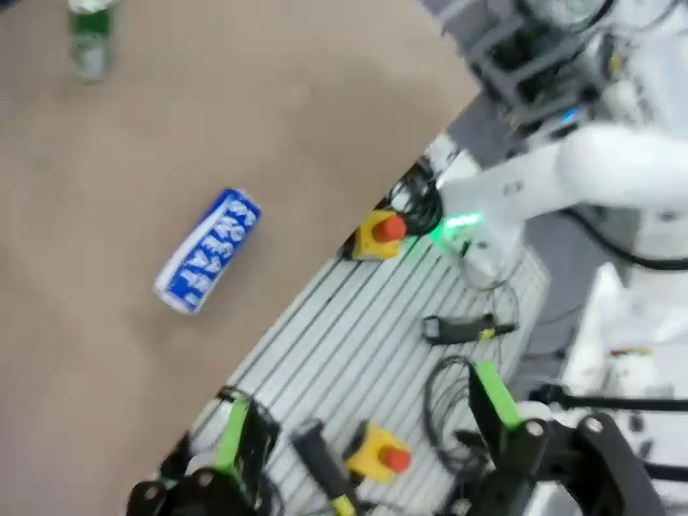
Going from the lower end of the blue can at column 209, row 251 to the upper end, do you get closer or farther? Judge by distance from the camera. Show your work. Ends: upper column 248, row 196; lower column 171, row 307
Axis, lower to upper (right, down, forward): x=0.43, y=-0.78, z=0.45
Result: farther
